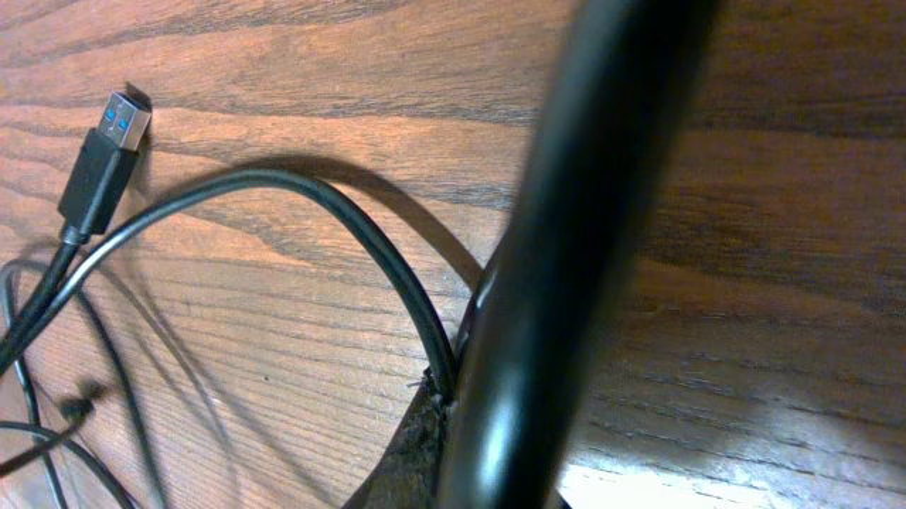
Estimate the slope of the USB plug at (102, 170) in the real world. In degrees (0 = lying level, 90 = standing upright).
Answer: 12°
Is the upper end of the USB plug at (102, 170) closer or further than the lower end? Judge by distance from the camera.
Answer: closer
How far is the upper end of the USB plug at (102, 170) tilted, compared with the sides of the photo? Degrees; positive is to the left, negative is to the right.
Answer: -21
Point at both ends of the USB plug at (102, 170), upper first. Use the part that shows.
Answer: (130, 98) and (74, 244)
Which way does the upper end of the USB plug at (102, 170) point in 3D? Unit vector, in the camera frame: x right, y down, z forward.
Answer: [0.58, -0.74, -0.34]
